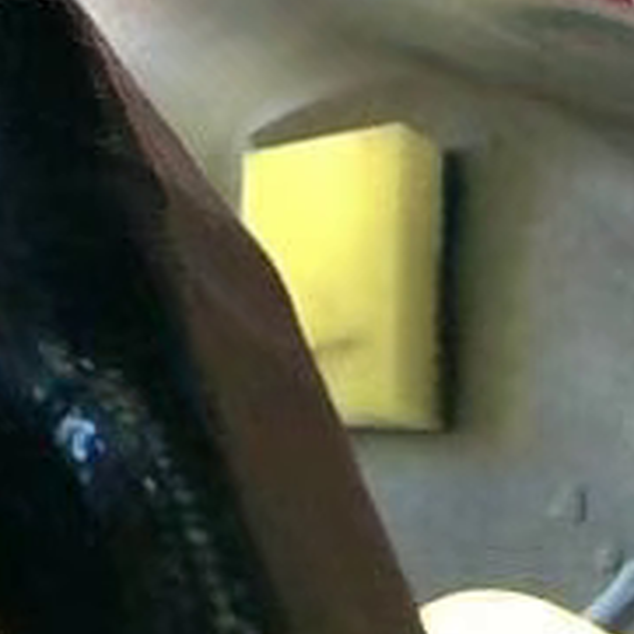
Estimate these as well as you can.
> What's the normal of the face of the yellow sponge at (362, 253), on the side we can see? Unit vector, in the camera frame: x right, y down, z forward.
x=-0.66, y=-0.23, z=-0.72
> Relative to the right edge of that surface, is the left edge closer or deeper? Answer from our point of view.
Deeper
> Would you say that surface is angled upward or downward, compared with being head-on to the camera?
Up
